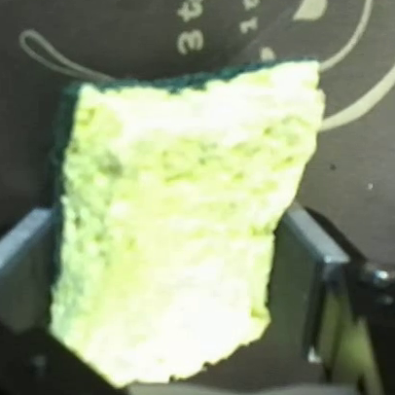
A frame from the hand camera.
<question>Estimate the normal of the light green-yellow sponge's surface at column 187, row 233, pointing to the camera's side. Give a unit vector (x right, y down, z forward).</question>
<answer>[0.44, 0.45, -0.78]</answer>
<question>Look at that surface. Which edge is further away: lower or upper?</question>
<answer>Lower</answer>
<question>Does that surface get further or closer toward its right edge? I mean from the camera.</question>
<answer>Further</answer>
